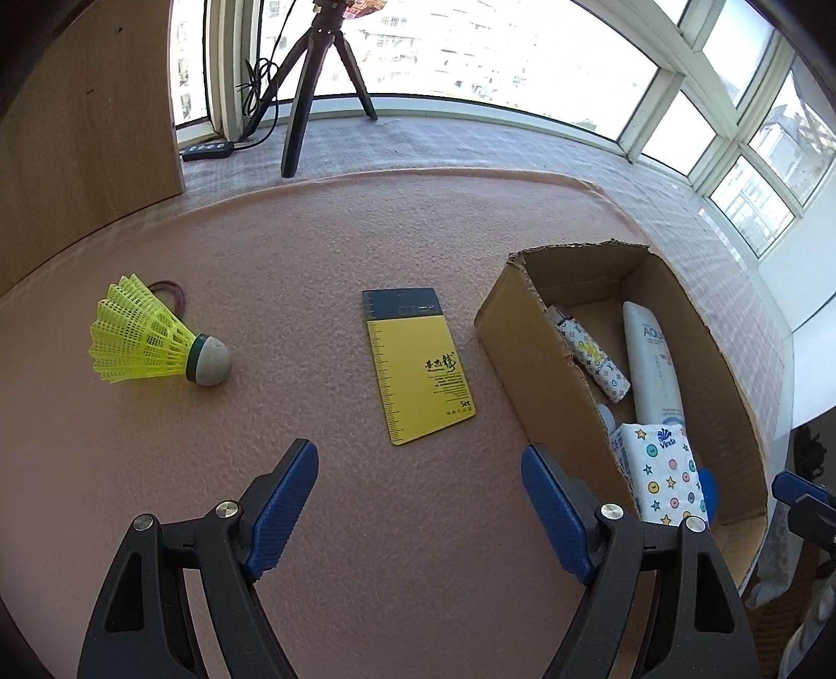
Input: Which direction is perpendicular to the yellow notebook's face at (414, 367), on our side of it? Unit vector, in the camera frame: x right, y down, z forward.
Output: [0.19, -0.51, -0.84]
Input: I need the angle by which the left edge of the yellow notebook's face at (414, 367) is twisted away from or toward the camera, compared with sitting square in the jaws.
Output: 10 deg toward.
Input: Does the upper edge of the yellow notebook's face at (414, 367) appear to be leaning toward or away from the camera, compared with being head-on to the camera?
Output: Away.
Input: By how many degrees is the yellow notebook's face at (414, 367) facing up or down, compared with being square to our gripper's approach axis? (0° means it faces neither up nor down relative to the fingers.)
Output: 44 deg up.
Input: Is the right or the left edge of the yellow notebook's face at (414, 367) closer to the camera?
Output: Left.
